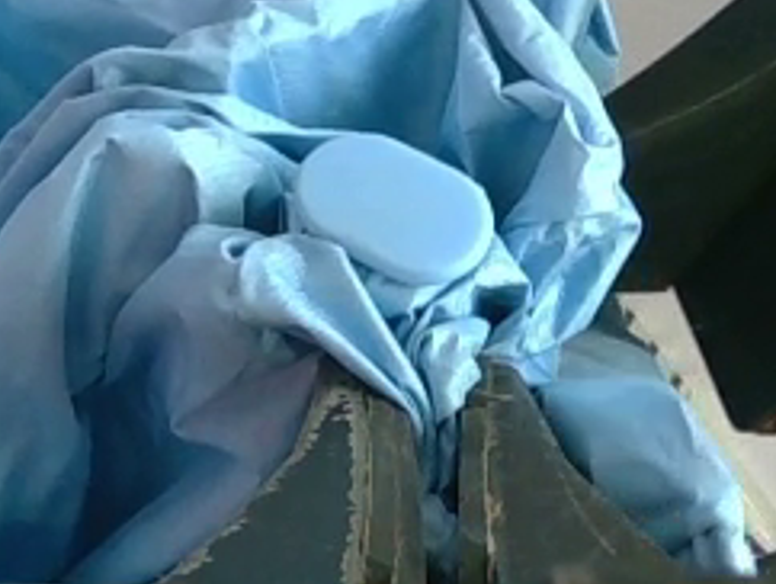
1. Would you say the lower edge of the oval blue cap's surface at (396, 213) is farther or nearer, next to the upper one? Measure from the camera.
Nearer.
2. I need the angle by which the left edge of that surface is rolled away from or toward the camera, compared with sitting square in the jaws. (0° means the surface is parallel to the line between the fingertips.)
13° toward.
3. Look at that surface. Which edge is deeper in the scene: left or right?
Right.
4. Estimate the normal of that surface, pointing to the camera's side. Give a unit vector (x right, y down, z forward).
[0.19, -0.70, -0.69]
